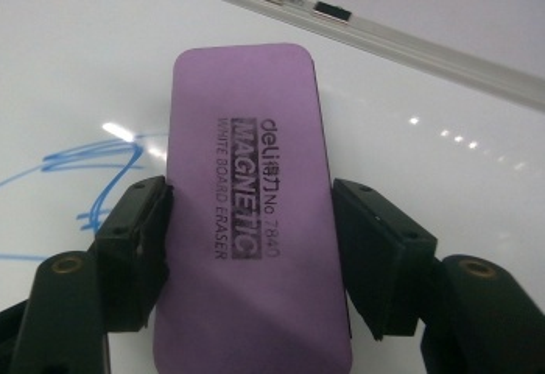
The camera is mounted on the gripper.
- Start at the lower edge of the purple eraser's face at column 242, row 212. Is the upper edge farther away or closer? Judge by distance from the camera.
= Farther away.
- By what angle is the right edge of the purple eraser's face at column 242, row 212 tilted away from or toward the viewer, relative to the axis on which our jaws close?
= Toward by 4 degrees.
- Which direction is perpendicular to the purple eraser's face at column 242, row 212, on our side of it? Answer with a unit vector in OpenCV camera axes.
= [0.09, -0.34, -0.94]
